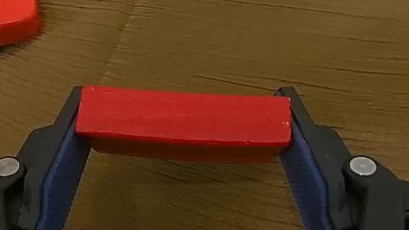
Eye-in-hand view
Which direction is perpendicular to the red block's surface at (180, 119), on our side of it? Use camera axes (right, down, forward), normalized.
[0.04, -0.40, -0.92]
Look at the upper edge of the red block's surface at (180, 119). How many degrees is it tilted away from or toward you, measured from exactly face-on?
23° away
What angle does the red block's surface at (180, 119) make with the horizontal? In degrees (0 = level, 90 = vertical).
17°
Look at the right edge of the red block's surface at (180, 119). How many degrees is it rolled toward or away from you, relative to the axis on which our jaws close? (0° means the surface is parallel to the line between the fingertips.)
0°
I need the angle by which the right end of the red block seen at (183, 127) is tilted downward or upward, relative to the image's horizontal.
4° down
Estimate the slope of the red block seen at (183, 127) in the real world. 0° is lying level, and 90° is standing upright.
17°
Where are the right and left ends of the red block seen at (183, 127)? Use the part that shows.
(291, 132) and (76, 115)
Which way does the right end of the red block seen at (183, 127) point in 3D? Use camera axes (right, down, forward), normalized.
[1.00, 0.07, 0.02]
